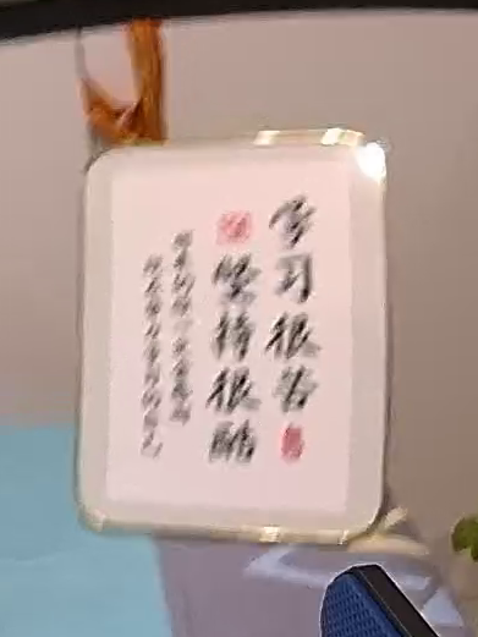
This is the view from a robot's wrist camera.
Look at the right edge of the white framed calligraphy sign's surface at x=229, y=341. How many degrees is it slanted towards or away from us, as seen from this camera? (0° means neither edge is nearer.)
towards by 7°
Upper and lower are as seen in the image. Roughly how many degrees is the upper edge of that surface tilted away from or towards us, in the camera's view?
away by 3°
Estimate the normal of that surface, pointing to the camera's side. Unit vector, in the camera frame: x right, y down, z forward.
(-0.11, -0.08, -0.99)
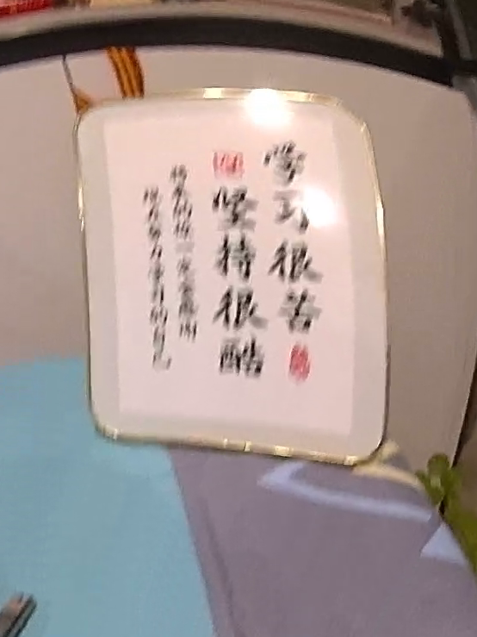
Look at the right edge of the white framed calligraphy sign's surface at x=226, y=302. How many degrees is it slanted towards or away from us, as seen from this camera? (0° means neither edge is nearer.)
towards by 4°
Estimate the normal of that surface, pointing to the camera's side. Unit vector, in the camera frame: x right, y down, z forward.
(-0.05, -0.10, -0.99)
